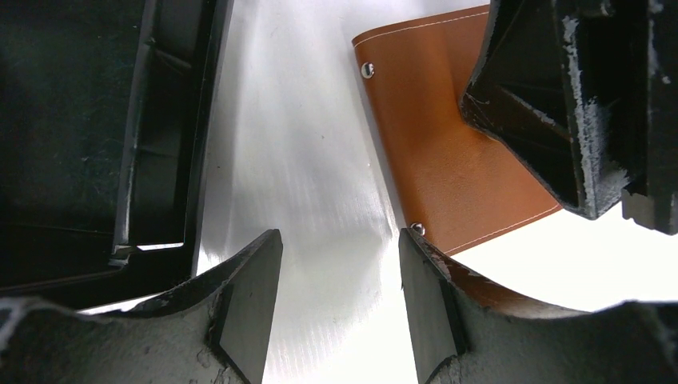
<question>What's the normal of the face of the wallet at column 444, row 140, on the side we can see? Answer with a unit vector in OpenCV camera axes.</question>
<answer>(0.13, 0.04, -0.99)</answer>
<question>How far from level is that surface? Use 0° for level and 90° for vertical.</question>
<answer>3 deg</answer>
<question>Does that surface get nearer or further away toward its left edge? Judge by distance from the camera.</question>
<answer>nearer</answer>
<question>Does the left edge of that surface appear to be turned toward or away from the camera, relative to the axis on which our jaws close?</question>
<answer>toward</answer>
